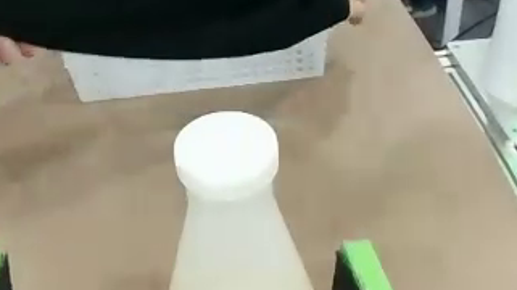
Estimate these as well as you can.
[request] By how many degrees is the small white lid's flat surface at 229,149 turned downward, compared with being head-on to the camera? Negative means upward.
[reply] -48
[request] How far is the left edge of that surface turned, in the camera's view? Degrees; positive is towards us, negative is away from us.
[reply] -5
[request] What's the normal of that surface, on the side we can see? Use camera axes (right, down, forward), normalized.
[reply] x=-0.03, y=-0.75, z=-0.66
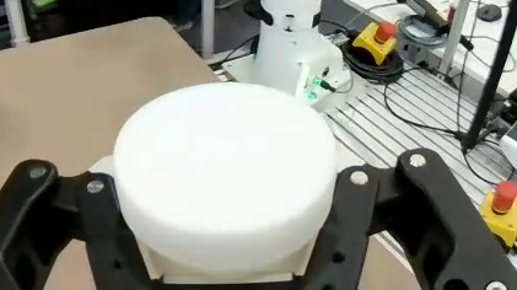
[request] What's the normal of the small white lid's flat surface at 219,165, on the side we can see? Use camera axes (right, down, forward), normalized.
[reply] x=-0.01, y=-0.75, z=-0.66
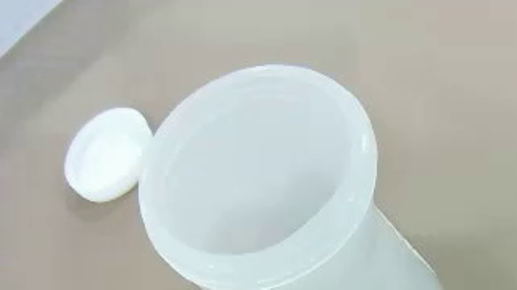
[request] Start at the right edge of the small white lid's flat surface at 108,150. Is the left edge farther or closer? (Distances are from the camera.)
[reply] farther
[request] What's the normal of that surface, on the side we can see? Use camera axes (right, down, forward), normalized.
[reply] x=-0.23, y=-0.50, z=-0.83
